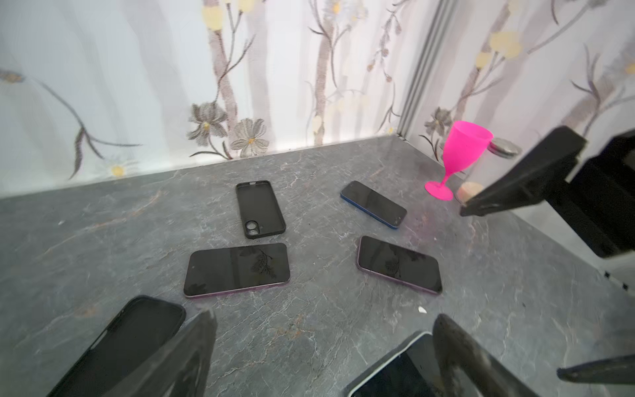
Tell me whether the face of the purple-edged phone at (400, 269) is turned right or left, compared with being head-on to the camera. right
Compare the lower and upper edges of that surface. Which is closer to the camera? lower
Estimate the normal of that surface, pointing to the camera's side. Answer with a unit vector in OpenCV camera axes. x=0.14, y=-0.75, z=-0.65
